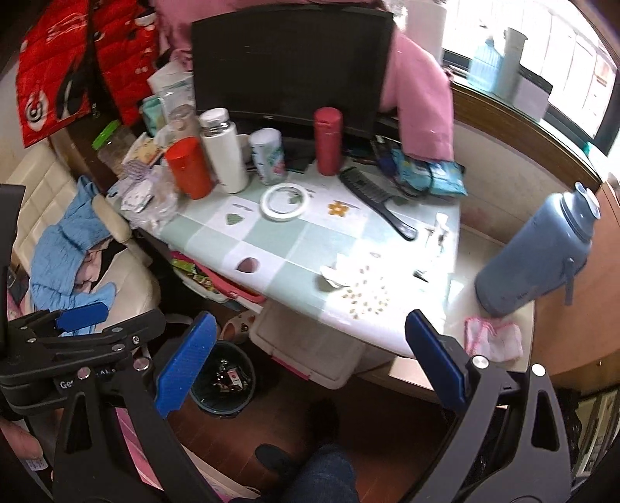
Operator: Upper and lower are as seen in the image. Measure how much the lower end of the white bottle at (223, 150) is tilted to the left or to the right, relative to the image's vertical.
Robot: To the right by 19°.
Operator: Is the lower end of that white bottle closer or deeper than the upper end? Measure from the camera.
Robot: Deeper.
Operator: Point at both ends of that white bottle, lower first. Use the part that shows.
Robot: (238, 191) and (210, 109)
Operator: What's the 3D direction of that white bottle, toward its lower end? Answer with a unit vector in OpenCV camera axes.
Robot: [0.08, 0.56, 0.83]
